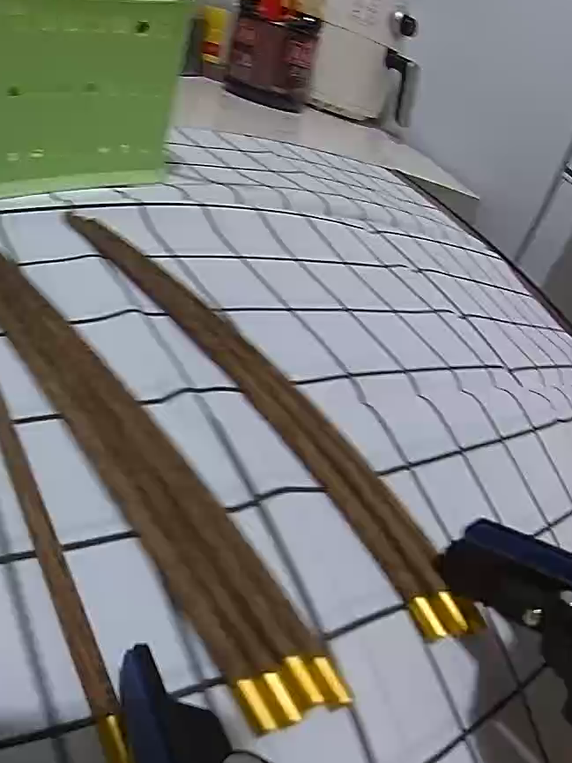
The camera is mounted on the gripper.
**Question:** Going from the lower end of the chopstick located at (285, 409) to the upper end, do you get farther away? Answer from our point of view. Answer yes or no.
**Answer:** Yes.

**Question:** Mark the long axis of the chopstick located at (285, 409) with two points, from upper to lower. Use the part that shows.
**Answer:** (69, 211) and (461, 641)

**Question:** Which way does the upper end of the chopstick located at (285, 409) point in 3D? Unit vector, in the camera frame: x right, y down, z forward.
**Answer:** (-0.65, -0.65, 0.39)

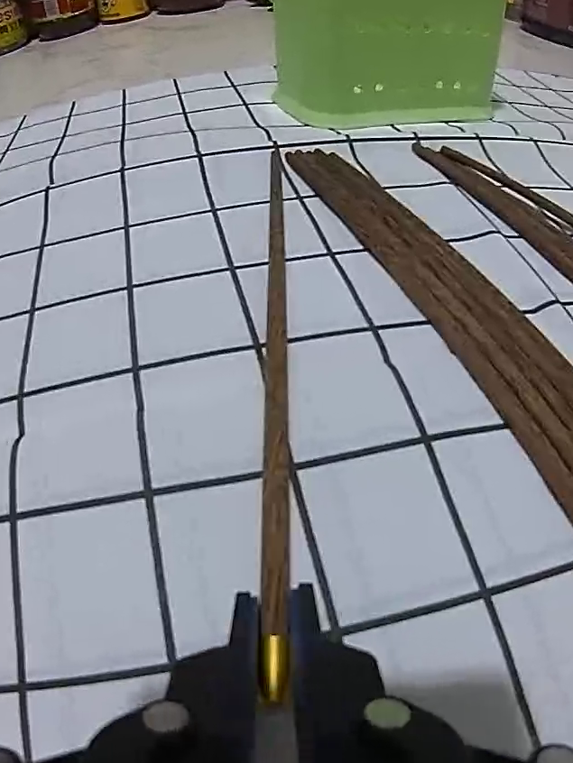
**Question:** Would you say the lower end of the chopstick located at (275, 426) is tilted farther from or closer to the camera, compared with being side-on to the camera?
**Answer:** Closer.

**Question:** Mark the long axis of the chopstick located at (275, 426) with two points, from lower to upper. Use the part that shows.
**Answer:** (273, 703) and (276, 151)

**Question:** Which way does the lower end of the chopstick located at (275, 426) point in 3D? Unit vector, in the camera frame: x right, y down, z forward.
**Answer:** (0.01, 0.74, -0.68)

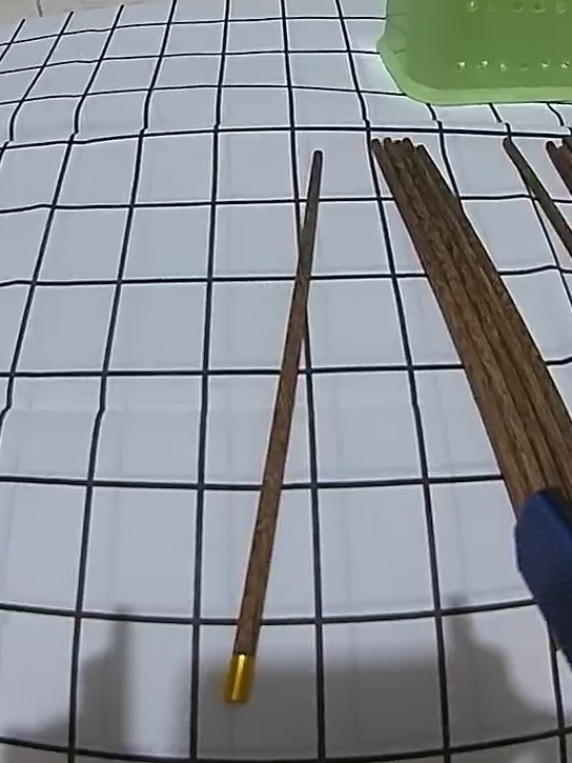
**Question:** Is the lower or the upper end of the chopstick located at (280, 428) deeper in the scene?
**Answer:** Upper.

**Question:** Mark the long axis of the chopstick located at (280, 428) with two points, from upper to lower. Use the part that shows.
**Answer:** (319, 151) and (236, 703)

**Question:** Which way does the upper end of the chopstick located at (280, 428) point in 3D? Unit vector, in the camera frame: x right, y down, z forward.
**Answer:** (0.13, -0.86, 0.50)

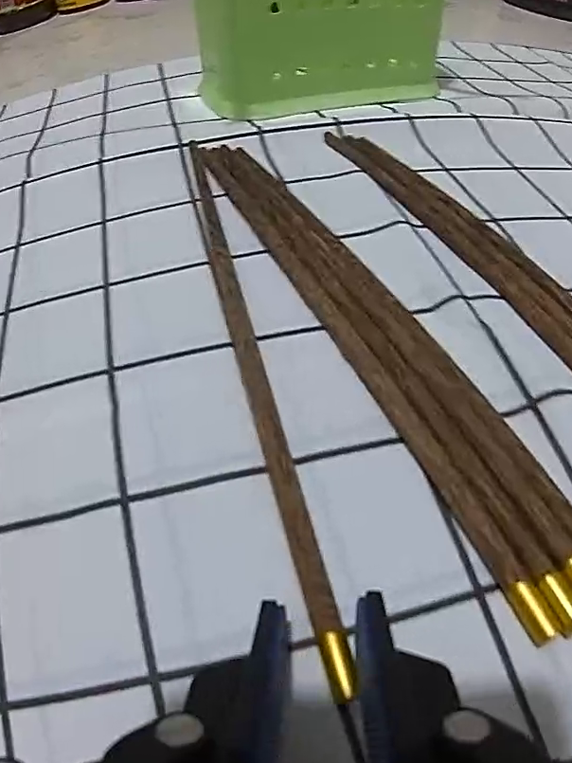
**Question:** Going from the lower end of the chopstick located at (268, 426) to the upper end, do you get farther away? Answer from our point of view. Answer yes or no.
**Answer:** Yes.

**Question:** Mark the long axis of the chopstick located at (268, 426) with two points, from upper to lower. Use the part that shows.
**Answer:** (191, 151) and (350, 701)

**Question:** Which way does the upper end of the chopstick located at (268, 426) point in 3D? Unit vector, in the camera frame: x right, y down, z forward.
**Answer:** (-0.24, -0.73, 0.64)

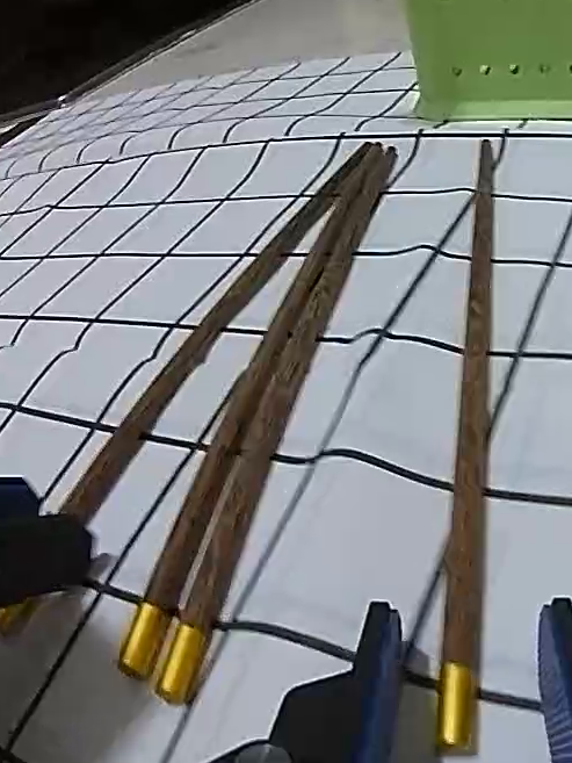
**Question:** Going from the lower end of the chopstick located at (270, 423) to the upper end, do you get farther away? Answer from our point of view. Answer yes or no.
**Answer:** Yes.

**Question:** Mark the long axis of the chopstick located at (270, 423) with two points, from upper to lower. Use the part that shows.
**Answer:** (391, 151) and (171, 703)

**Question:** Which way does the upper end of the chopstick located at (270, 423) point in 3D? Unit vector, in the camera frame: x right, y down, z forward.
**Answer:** (0.27, -0.65, 0.71)

